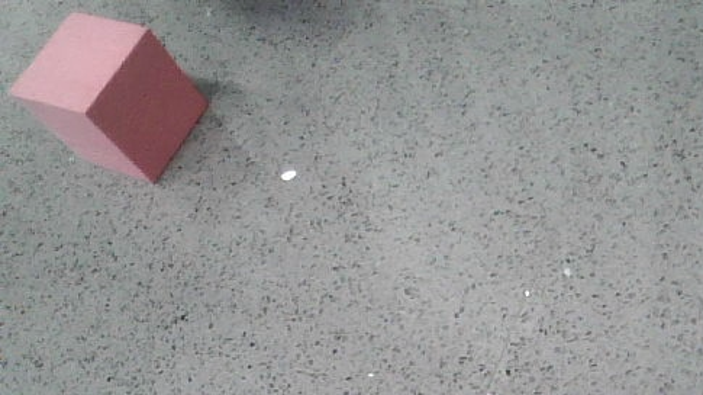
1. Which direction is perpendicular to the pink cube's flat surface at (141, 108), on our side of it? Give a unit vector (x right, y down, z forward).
x=0.79, y=0.25, z=-0.55
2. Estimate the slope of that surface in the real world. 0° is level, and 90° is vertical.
89°
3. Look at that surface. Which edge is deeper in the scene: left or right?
Right
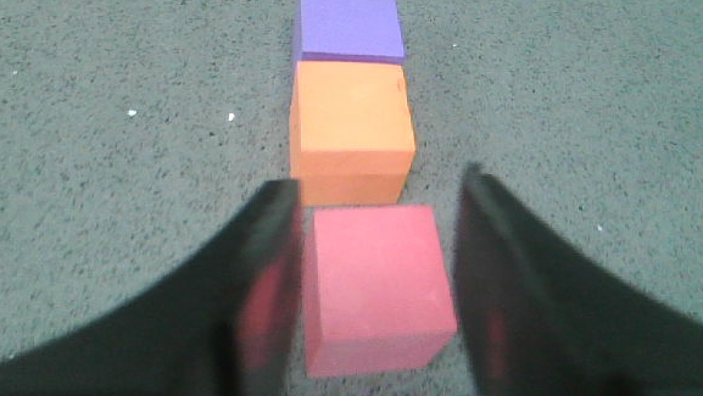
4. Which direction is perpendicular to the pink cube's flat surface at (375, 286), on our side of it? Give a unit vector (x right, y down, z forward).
x=0.15, y=-0.48, z=-0.87
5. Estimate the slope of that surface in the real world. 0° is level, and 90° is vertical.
1°
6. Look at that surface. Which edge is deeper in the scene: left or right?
Right
